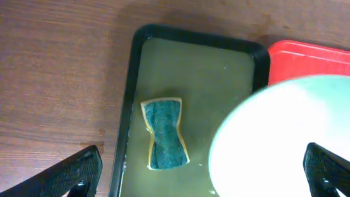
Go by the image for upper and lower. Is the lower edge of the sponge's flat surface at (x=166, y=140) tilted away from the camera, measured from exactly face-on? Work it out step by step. Normal (right, down, forward): (-0.18, 0.12, -0.98)
Result: yes
